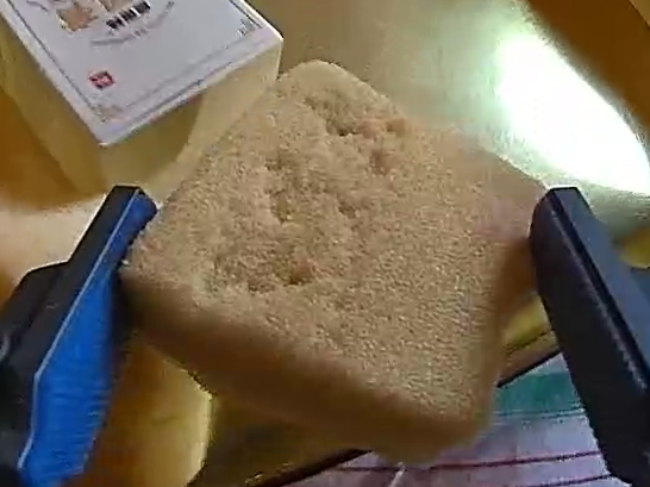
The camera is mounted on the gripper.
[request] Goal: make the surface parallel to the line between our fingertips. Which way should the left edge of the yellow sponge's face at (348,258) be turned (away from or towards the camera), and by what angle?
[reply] Turn it 8° away from the camera.
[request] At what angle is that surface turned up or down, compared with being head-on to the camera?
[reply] 31° up.
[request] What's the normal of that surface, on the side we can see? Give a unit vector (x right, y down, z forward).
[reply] x=0.14, y=-0.52, z=-0.84
